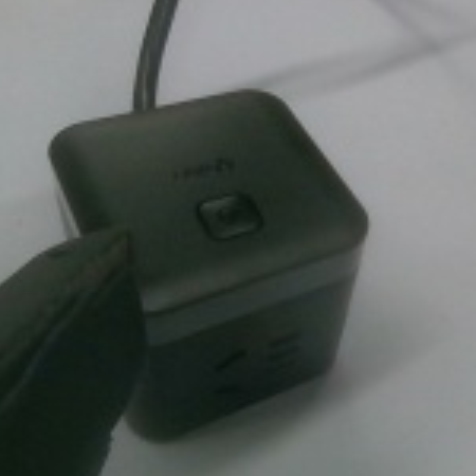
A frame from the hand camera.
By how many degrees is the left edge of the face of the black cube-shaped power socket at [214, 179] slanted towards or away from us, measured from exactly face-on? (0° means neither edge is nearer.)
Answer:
0°
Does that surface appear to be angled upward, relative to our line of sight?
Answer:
Yes
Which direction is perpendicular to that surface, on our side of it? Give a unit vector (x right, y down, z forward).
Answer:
(0.02, -0.65, -0.76)
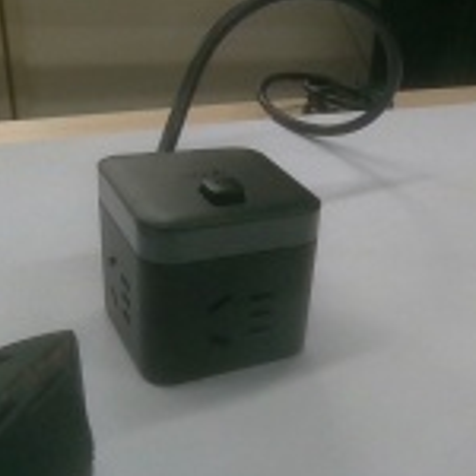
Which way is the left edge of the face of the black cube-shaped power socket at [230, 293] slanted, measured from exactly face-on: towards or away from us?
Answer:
Towards
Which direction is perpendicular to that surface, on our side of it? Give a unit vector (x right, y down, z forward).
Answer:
(0.39, 0.43, -0.82)
